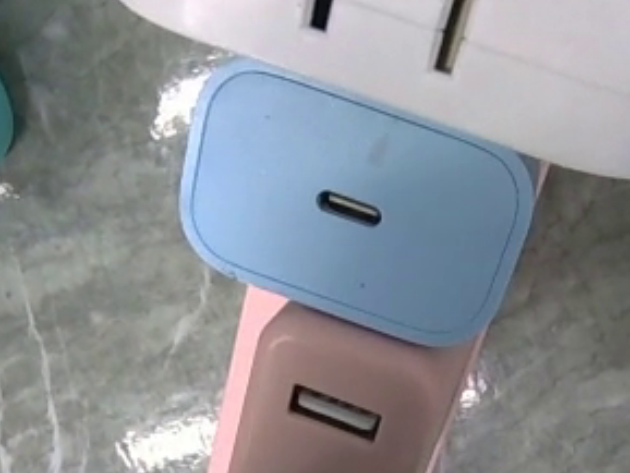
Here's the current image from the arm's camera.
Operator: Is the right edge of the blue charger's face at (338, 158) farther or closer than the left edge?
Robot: Closer
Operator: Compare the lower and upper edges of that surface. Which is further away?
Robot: Lower
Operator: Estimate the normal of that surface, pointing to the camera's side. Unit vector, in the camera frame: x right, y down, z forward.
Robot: x=-0.31, y=0.25, z=-0.92
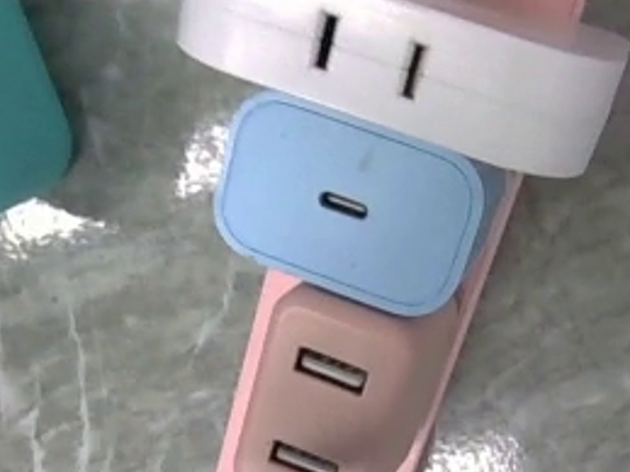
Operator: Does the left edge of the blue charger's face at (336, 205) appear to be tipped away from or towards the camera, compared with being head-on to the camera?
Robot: Away
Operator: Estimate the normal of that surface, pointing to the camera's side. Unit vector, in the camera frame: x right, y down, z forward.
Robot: x=-0.33, y=0.15, z=-0.93
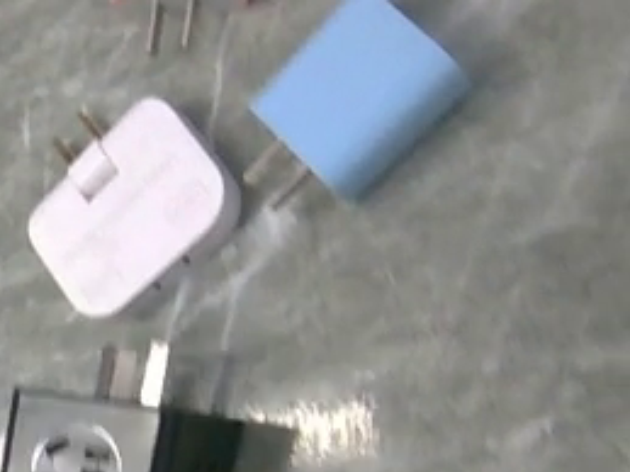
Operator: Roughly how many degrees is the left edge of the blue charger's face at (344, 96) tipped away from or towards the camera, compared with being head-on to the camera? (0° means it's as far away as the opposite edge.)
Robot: 16 degrees away
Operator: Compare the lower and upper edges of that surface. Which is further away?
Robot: Upper
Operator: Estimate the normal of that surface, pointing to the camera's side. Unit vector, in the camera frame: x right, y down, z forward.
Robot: x=-0.27, y=-0.20, z=-0.94
